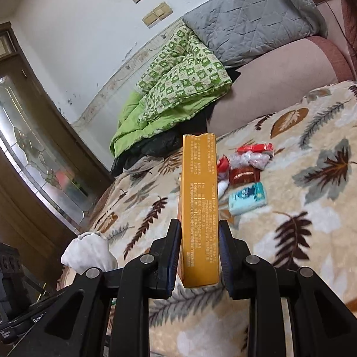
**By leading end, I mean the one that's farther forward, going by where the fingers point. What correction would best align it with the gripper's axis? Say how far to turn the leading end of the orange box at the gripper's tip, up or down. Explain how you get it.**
Ends: upper (198, 133); lower (198, 288)
Axis, lower to upper (right, down, forward): (0.02, -0.99, 0.14)
Fingers: (0.10, -0.26, 0.96)
Result: turn it down by 67 degrees

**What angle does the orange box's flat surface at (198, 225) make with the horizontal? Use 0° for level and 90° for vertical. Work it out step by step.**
Normal (right, down, forward): (-0.04, -0.13, -0.99)
Up: (-0.58, -0.71, -0.39)
Result: 60 degrees

